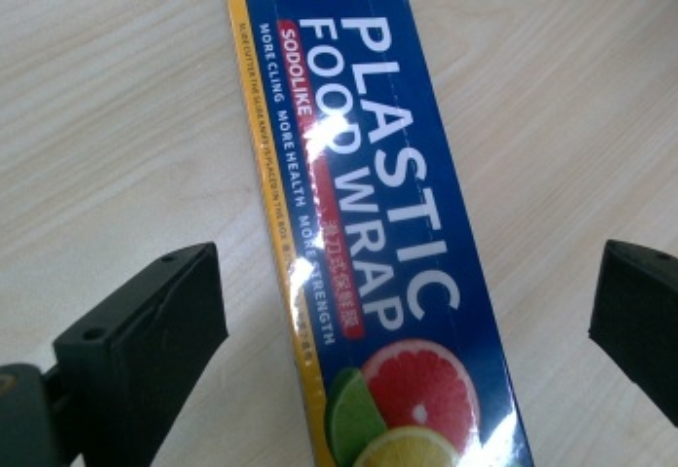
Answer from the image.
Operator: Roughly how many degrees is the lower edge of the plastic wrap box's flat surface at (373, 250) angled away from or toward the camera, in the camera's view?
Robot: Toward the camera by 10 degrees
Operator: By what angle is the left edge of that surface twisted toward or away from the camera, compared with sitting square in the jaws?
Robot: Toward the camera by 12 degrees
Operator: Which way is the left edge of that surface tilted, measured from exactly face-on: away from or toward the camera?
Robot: Toward the camera
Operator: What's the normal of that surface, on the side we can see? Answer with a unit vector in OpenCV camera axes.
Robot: (0.15, -0.21, -0.97)
